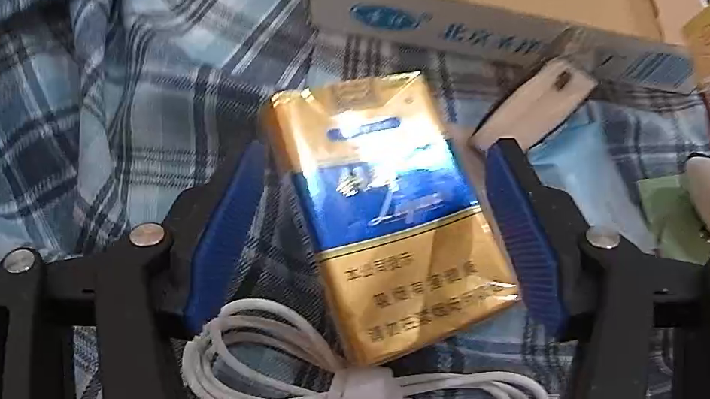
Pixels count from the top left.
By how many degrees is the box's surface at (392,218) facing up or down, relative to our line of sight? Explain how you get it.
Normal (right, down, forward): x=0.18, y=-0.29, z=-0.94
Result: 15 deg up.

